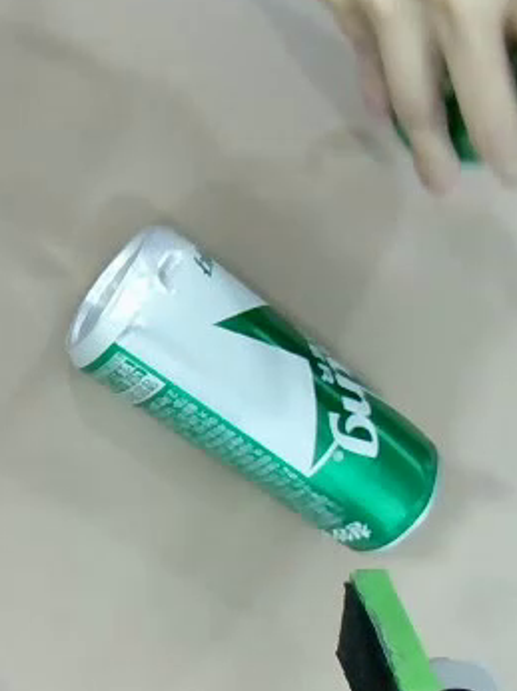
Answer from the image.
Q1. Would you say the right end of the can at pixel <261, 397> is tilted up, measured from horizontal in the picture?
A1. no

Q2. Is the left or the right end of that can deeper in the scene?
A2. right

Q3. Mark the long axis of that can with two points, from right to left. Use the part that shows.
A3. <418, 525> and <101, 273>

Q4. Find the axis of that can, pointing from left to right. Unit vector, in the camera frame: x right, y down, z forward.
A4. x=0.72, y=0.59, z=0.35

